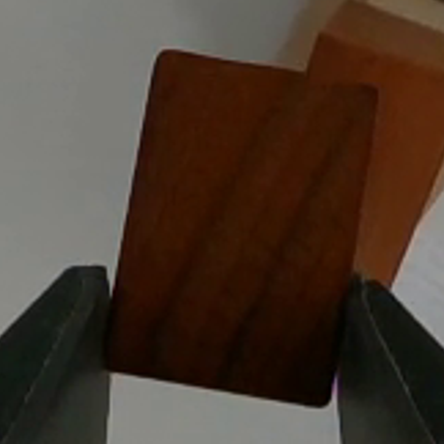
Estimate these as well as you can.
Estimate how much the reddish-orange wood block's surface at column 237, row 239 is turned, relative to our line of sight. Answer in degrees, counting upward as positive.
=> 1
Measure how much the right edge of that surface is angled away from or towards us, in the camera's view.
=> 0°
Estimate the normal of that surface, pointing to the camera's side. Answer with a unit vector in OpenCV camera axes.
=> x=-0.02, y=-0.03, z=-1.00
